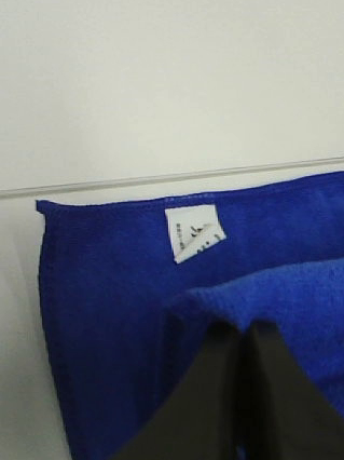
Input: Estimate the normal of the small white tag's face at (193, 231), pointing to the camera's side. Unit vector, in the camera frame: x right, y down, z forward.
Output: [0.20, -0.44, -0.87]
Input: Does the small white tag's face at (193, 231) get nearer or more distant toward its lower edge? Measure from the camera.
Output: Nearer
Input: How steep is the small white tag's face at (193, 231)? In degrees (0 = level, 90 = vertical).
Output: 1 degree
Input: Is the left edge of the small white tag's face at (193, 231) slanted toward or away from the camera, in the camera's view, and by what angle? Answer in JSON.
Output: {"direction": "toward", "degrees": 15}
